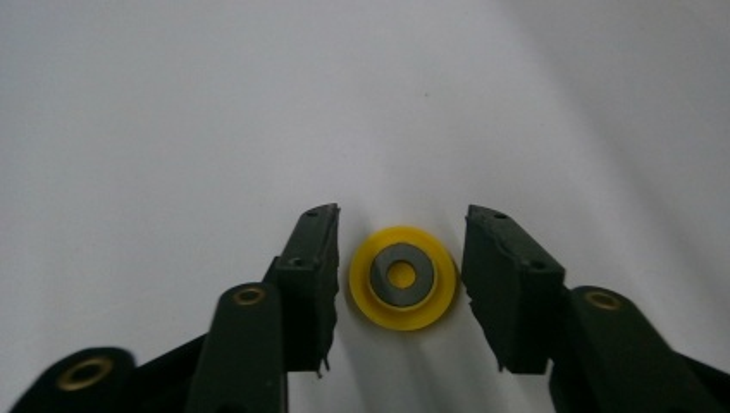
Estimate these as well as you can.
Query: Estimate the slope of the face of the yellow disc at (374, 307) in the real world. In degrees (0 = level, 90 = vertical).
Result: 0°
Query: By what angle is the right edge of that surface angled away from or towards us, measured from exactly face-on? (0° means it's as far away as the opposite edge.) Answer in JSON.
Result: {"direction": "towards", "degrees": 1}
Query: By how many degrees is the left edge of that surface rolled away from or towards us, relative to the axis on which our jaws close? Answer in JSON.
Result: {"direction": "away", "degrees": 3}
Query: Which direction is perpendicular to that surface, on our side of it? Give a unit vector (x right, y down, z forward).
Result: [-0.05, -0.38, -0.92]
